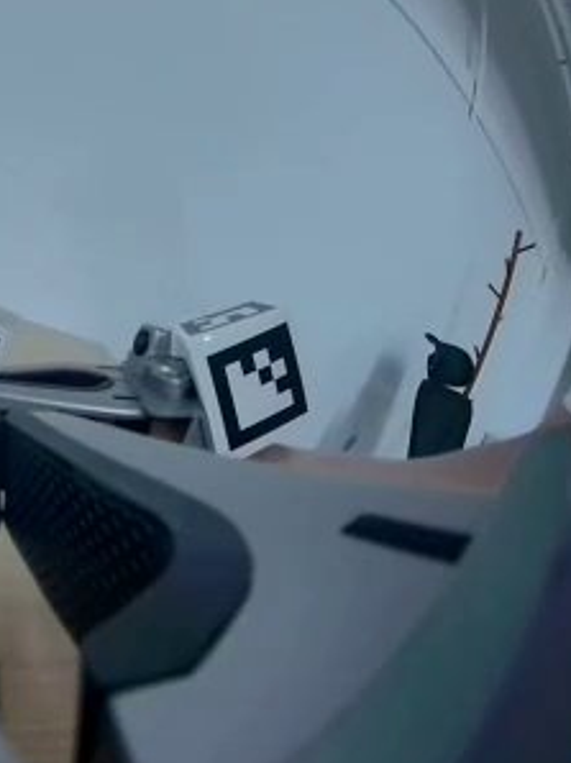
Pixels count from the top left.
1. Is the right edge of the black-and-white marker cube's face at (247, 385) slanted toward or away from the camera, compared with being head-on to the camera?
Away
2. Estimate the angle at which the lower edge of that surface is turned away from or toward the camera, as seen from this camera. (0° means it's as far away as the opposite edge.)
Away by 12 degrees
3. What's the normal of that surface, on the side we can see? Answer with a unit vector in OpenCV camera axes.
[0.61, 0.16, -0.78]
